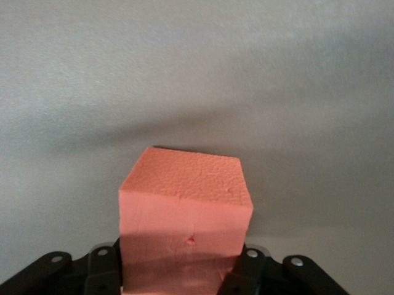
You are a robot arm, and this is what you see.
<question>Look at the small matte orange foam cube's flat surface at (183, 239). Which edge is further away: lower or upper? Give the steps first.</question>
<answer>Normal (right, down, forward): x=-0.03, y=0.29, z=-0.96
Result: the lower edge</answer>
